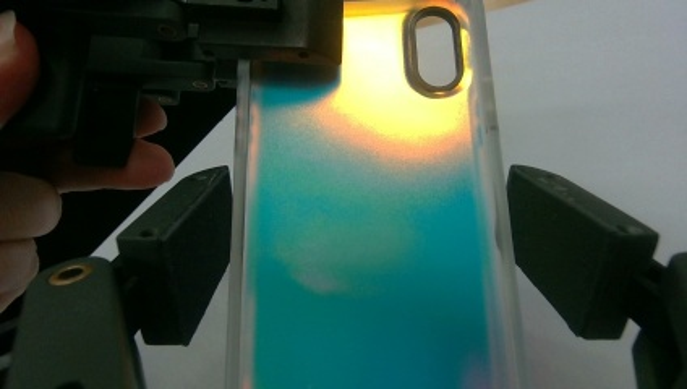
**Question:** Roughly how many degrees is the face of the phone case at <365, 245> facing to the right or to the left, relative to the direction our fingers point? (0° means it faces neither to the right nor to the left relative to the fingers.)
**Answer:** Left by 2 degrees.

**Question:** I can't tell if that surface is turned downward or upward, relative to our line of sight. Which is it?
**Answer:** Up.

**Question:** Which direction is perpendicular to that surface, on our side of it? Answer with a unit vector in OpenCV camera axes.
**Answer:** [-0.02, -0.28, -0.96]

